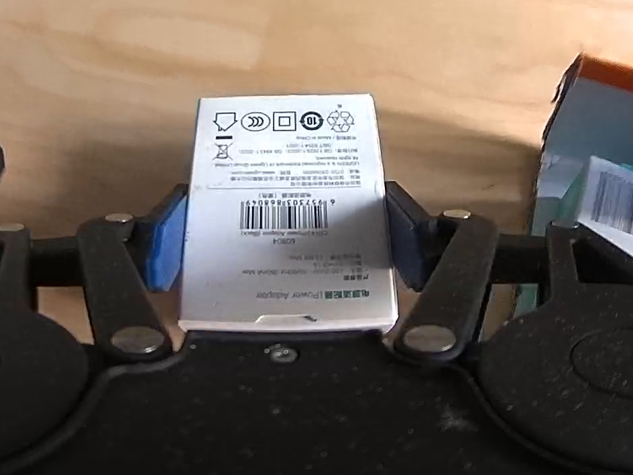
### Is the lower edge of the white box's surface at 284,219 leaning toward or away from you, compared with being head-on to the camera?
toward

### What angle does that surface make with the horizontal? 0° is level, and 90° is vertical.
4°

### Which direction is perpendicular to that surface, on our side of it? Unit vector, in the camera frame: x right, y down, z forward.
x=0.02, y=-0.38, z=-0.93

